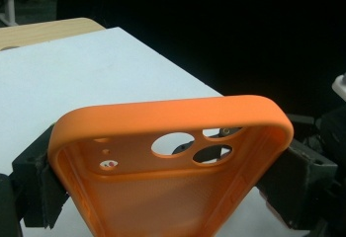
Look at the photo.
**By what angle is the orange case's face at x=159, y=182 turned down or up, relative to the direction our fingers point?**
down by 23°

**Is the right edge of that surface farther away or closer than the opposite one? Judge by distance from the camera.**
farther away

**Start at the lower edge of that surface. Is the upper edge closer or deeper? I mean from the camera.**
closer

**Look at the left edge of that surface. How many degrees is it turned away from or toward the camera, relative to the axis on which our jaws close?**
toward by 5°

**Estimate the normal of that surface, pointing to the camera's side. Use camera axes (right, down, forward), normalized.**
[0.19, 0.66, -0.72]

